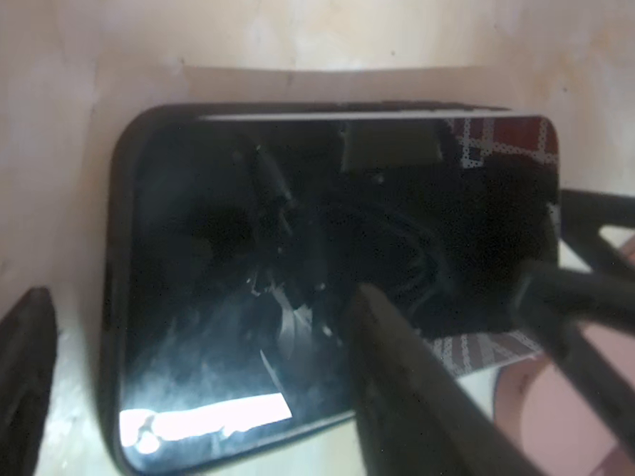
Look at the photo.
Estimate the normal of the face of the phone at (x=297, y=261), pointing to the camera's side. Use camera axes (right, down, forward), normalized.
[0.62, 0.29, -0.73]
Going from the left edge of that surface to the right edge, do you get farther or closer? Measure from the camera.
farther
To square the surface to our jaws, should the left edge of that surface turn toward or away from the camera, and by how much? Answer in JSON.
{"turn": "away", "degrees": 25}
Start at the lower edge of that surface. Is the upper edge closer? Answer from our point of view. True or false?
true
